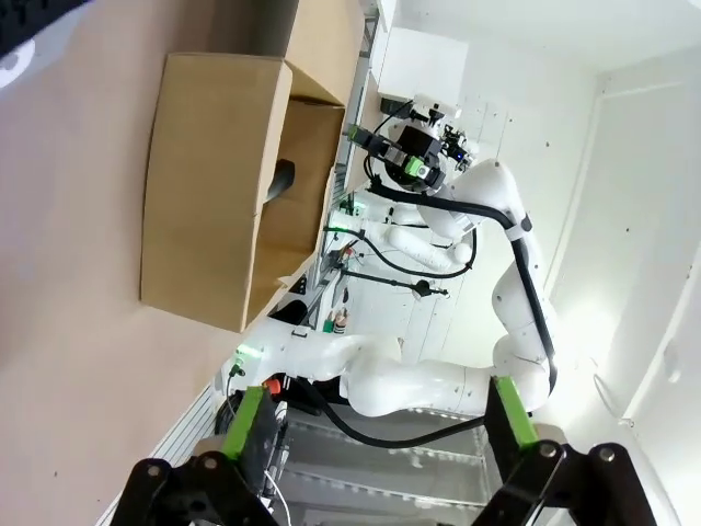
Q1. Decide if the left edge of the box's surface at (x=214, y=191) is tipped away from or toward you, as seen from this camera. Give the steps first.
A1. Normal (right, down, forward): [-0.13, 0.27, -0.95]
Result: Away from me.

